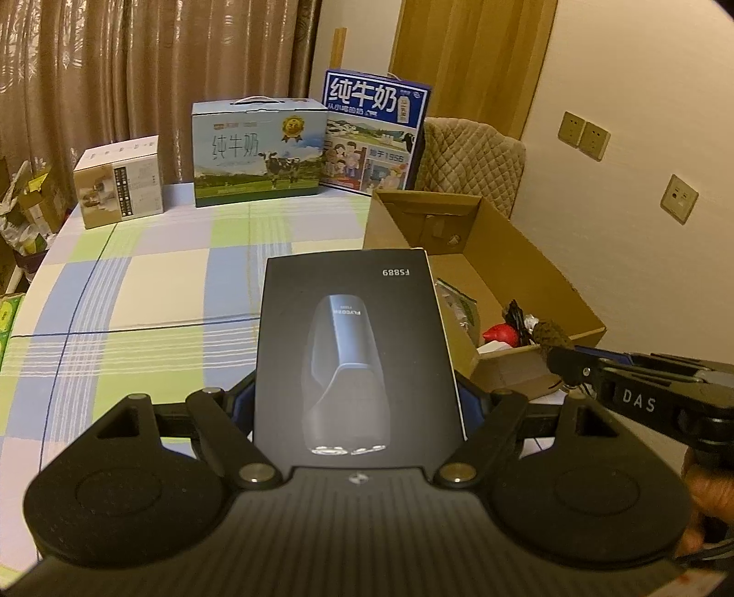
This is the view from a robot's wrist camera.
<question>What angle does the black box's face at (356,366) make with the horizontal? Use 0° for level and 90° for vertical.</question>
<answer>18 degrees</answer>
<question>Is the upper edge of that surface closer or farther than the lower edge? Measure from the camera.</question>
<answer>farther</answer>
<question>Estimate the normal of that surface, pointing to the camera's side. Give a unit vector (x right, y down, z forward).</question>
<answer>x=0.01, y=-0.54, z=-0.84</answer>
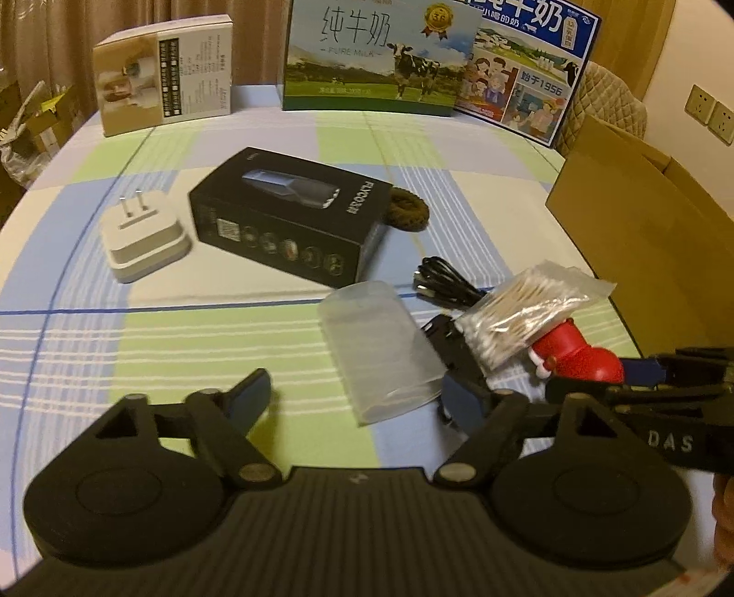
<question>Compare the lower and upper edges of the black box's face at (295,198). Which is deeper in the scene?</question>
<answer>upper</answer>
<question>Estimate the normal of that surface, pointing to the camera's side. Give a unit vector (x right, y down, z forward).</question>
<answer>x=0.18, y=-0.61, z=-0.77</answer>
